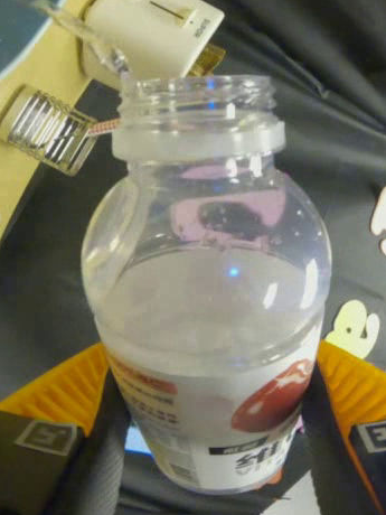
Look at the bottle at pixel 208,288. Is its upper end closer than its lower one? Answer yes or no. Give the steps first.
Ends: upper 196,77; lower 227,493
Axis, lower to upper (right, down, forward): (-0.06, -0.97, -0.24)
Result: Yes
